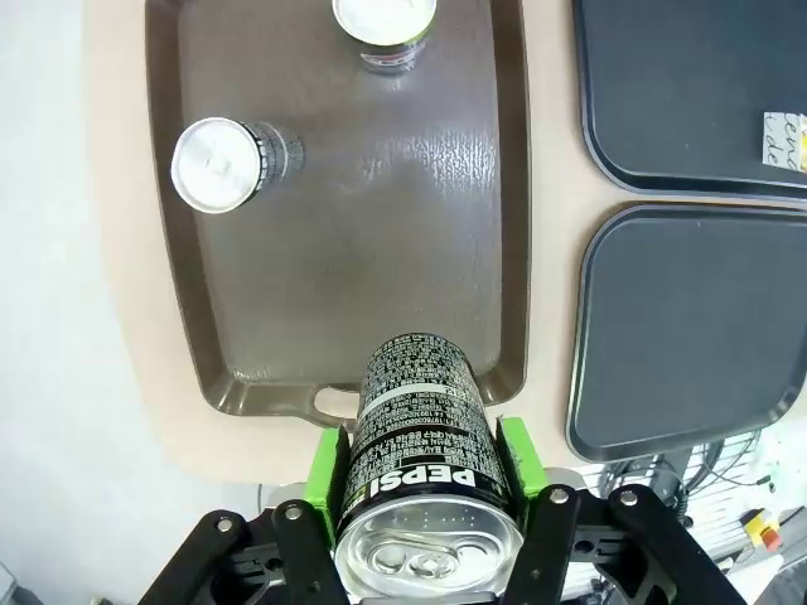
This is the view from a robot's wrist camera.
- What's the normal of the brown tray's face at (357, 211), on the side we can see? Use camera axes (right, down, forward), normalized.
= [0.00, 0.35, -0.94]
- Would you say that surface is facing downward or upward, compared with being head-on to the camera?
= Downward.
